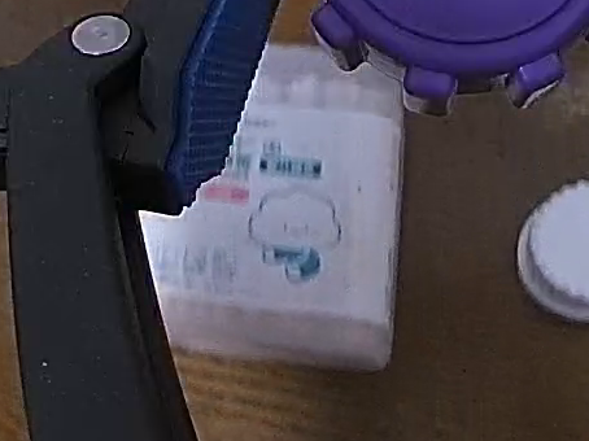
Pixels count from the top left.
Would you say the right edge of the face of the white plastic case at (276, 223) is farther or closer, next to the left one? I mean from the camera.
closer
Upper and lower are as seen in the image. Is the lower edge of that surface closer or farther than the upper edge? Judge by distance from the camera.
closer
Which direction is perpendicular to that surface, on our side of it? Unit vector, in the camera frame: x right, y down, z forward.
[-0.12, -0.30, -0.95]
